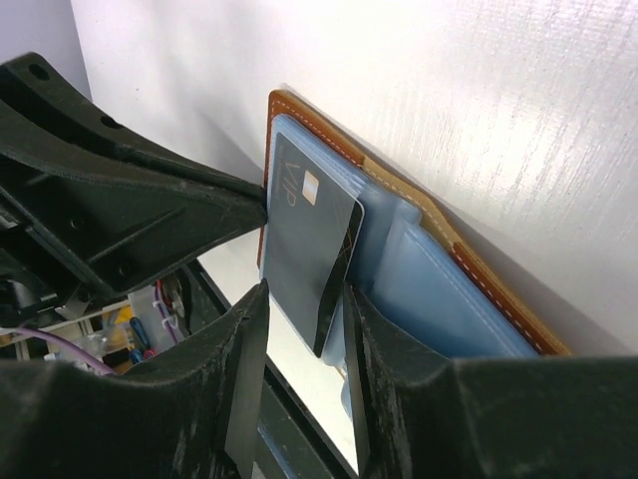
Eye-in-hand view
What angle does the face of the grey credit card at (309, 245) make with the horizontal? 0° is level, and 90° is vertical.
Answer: 2 deg
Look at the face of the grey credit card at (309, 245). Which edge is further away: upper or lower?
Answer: the lower edge
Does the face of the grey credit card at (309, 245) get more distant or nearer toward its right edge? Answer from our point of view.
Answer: nearer
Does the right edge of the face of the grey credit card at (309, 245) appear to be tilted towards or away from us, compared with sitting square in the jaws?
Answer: towards us
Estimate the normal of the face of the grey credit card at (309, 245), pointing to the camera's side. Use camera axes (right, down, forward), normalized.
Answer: x=-0.82, y=0.26, z=-0.51
